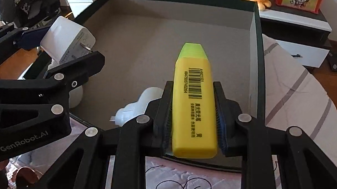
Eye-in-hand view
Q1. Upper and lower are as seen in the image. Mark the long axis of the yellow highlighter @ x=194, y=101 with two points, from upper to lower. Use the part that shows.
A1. x=194, y=43 and x=194, y=158

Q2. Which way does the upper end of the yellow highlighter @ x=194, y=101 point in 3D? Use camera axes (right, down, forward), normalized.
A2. x=0.11, y=-0.81, z=0.58

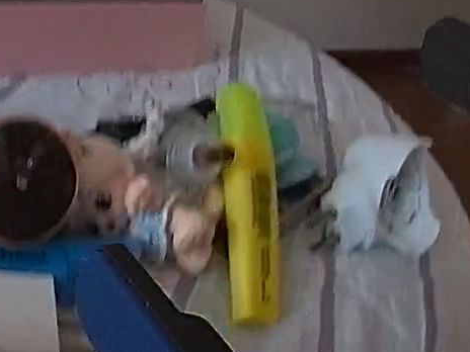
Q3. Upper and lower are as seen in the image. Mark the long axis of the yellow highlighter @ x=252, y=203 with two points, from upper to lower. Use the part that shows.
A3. x=240, y=82 and x=253, y=325

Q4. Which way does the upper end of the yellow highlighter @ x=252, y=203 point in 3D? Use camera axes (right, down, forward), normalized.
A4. x=-0.09, y=-0.92, z=0.39

